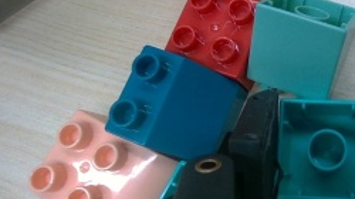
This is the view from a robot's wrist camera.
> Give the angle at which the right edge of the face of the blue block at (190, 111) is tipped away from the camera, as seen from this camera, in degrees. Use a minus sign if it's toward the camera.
17
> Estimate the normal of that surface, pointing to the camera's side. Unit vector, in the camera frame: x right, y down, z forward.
(0.25, 0.08, -0.96)
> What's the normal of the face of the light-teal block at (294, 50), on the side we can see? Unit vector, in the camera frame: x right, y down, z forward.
(-0.57, 0.41, -0.71)
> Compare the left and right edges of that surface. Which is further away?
Left.
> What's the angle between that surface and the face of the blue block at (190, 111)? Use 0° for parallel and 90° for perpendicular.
55°.
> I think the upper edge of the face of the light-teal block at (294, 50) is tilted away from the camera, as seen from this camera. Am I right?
No.
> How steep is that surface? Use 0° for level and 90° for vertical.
39°.
